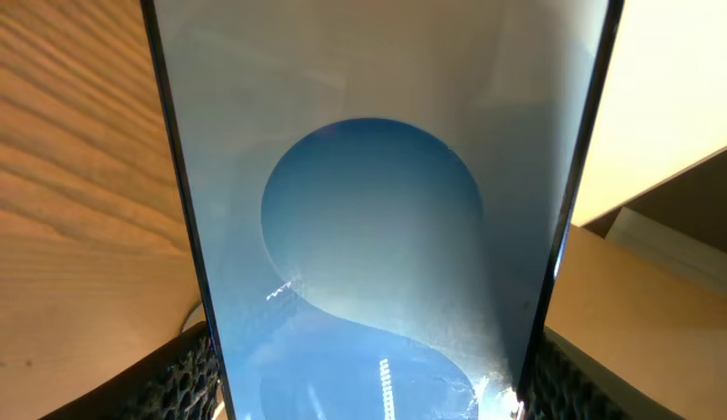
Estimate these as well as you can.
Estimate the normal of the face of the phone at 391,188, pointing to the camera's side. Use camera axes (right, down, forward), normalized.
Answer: (-0.07, 0.34, -0.94)
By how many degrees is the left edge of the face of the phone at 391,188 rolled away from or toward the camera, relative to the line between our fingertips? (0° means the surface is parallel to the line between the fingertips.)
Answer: Away by 2°
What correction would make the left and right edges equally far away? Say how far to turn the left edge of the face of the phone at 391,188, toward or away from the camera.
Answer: 0°
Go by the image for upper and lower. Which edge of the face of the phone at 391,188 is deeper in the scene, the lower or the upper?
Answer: Lower
